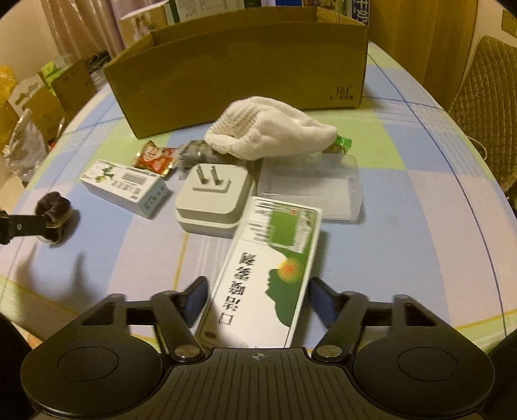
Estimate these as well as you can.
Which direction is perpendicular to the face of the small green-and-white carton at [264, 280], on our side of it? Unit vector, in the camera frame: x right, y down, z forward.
(-0.08, -0.58, -0.81)
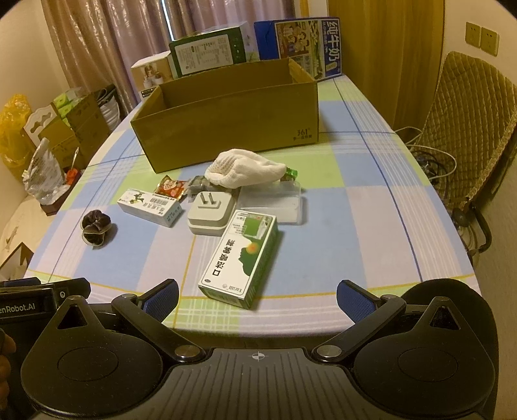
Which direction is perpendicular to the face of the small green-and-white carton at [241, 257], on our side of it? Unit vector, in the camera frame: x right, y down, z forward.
(-0.12, -0.66, -0.74)
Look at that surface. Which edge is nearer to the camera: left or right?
right
